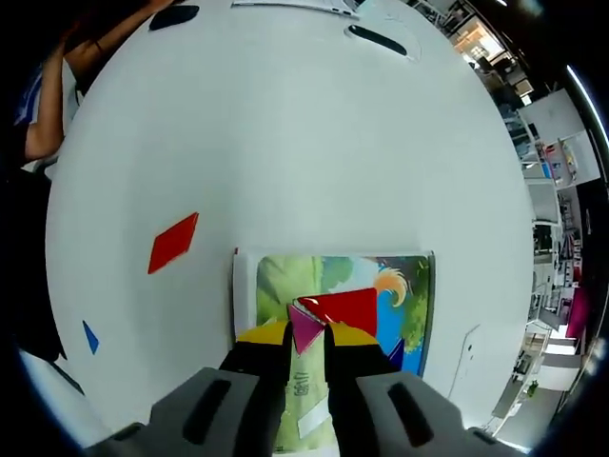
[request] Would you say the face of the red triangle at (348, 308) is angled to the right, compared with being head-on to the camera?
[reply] Yes.
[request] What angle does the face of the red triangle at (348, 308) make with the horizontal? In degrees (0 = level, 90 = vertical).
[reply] 2 degrees.
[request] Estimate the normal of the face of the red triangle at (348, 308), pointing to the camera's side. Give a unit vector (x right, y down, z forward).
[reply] (0.23, -0.16, -0.96)
